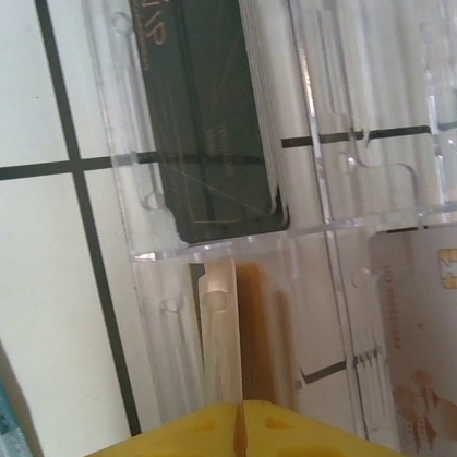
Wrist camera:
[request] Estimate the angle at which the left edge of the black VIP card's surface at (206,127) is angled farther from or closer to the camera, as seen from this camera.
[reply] Closer by 22°
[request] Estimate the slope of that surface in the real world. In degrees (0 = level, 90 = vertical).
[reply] 3°
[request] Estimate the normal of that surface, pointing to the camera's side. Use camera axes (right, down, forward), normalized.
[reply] x=0.40, y=-0.06, z=-0.91
